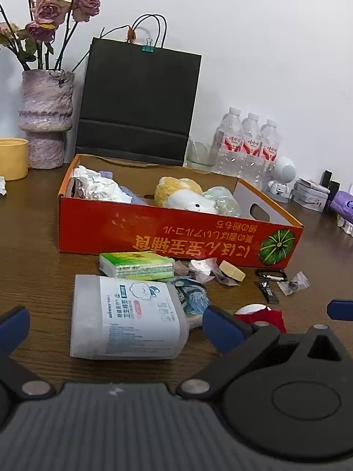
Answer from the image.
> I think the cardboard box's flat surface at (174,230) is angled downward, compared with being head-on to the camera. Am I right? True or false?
true
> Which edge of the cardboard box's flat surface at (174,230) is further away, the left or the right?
the right edge
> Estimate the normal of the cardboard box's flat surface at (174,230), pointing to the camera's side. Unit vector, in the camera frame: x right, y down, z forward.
(0.22, 0.52, -0.82)
